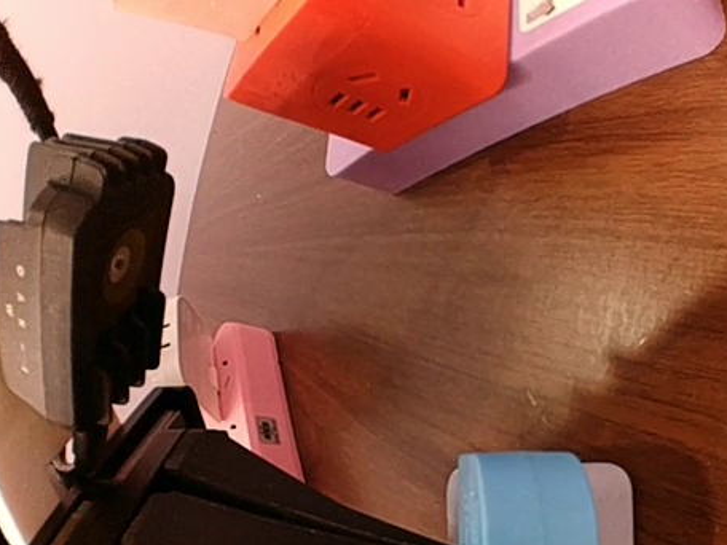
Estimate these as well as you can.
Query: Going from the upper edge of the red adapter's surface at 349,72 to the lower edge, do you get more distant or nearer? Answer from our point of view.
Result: more distant
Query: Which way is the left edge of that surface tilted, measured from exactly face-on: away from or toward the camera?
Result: away
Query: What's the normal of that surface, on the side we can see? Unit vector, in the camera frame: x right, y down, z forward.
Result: (-0.08, 0.97, -0.24)
